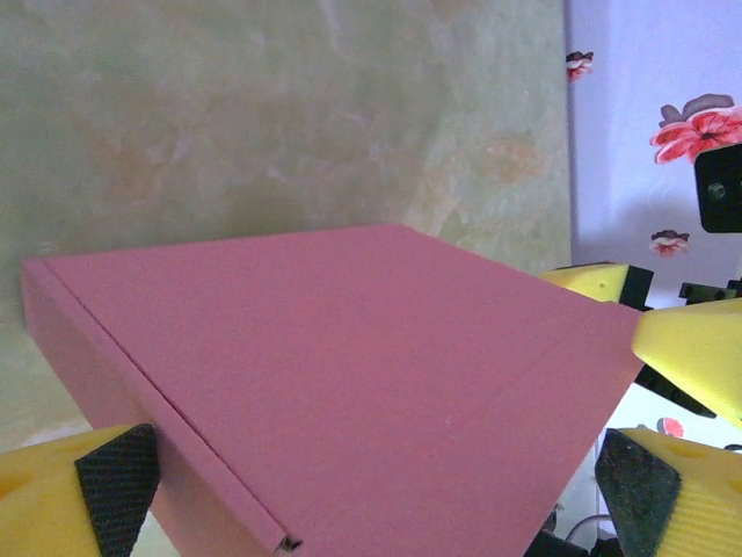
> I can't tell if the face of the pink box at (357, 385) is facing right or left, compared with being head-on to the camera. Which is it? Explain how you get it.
Normal (right, down, forward): (0.20, -0.91, -0.37)
Result: Right.
